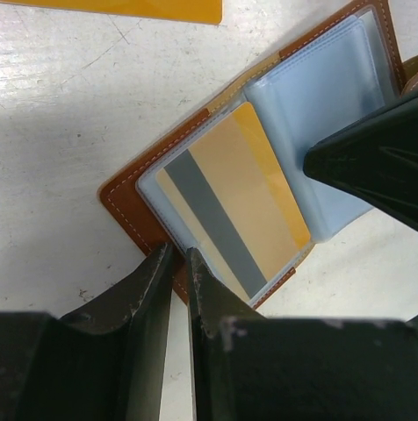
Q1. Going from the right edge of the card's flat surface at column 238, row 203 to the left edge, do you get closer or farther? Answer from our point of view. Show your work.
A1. Normal (right, down, forward): [0.52, 0.18, -0.84]
Result: closer

